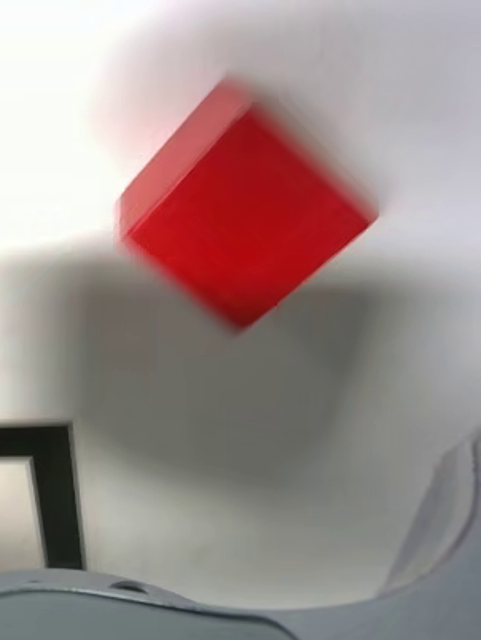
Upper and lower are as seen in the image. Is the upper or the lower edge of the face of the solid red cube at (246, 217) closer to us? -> Upper
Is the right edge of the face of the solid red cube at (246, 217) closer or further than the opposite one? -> Further
